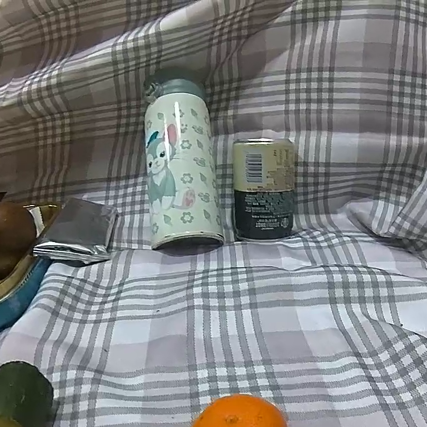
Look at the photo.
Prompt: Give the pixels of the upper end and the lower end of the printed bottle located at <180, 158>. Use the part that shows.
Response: <173, 67> and <190, 249>

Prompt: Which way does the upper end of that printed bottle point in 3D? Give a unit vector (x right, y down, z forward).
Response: (-0.12, -0.93, 0.34)

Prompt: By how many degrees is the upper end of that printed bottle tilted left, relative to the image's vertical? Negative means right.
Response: 5

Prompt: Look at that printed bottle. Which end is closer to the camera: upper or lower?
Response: Lower

